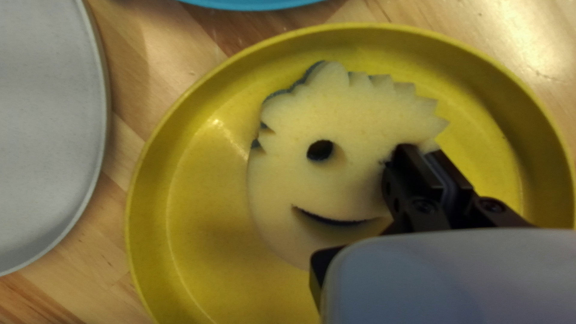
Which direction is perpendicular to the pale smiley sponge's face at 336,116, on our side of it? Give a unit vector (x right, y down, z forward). [-0.07, 0.37, -0.92]
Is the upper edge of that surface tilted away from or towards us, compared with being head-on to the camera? towards us
